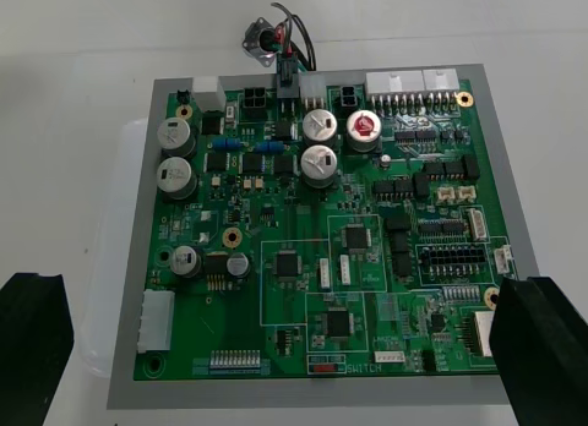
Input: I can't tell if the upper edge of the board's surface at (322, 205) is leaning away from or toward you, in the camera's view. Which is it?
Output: away
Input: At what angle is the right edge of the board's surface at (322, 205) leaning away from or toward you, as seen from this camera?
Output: toward by 1°
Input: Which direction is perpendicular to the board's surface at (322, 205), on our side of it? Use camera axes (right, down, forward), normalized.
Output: [-0.07, -0.24, -0.97]
